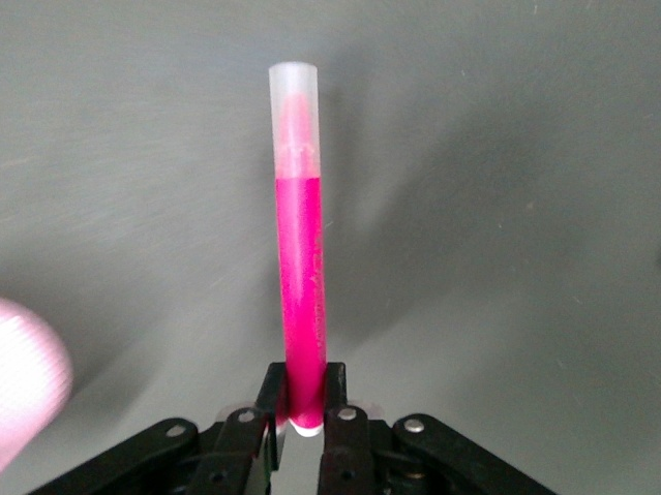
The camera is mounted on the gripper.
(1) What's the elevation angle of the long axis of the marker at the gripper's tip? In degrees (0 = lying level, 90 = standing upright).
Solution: 5°
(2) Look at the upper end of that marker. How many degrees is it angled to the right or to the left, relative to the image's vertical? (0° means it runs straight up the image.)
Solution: Left by 2°
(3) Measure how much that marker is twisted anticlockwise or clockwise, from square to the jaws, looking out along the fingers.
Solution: 0°
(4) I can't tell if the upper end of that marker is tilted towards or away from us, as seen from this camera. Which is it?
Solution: Towards
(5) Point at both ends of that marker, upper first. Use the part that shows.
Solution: column 293, row 62 and column 309, row 436
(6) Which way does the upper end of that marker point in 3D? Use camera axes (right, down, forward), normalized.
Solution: (-0.03, -0.98, -0.18)
